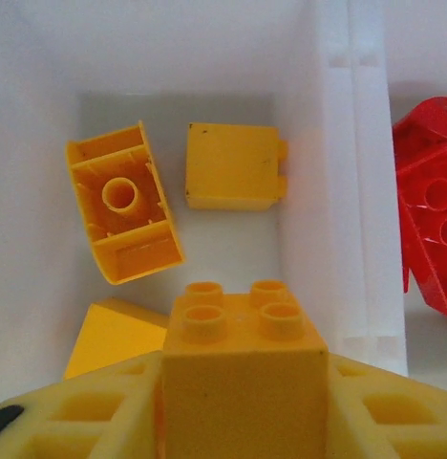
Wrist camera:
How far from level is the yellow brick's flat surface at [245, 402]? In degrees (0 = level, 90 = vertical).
12 degrees
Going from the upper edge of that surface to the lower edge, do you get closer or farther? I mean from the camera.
Farther
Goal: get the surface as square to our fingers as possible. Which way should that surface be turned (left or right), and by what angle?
Turn it 5 degrees left
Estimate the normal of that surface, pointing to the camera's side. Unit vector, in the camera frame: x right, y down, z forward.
[0.03, 0.10, -0.99]
